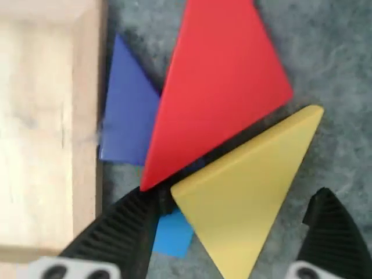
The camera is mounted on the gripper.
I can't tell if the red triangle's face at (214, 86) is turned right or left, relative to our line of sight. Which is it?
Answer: right
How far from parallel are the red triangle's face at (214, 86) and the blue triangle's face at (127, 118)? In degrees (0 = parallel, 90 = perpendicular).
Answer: 7°
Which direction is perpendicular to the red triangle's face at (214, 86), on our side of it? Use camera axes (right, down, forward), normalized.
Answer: x=0.15, y=0.29, z=-0.94
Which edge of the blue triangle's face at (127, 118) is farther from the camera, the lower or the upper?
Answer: the lower edge
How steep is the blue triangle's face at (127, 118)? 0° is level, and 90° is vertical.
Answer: 2°
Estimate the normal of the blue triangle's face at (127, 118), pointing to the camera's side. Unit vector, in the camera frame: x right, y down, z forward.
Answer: x=0.05, y=0.24, z=-0.97
